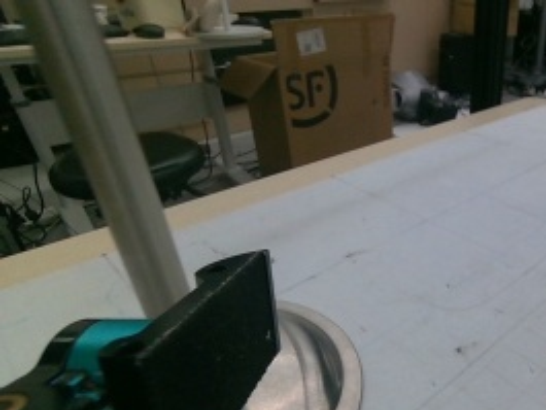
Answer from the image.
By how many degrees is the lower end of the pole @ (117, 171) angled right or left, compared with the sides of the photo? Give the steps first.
Ends: lower (168, 312); upper (54, 0)
Result: 20° right

